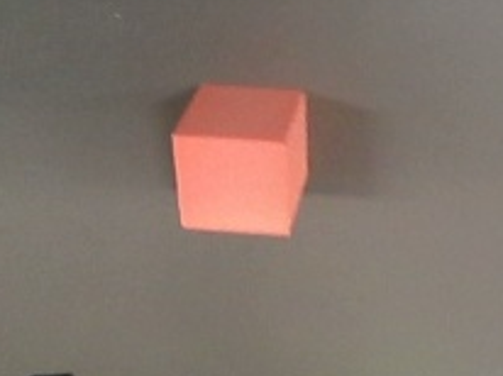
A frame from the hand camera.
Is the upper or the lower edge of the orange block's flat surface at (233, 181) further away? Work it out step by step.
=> Normal (right, down, forward): x=-0.21, y=0.53, z=-0.82
Result: Lower
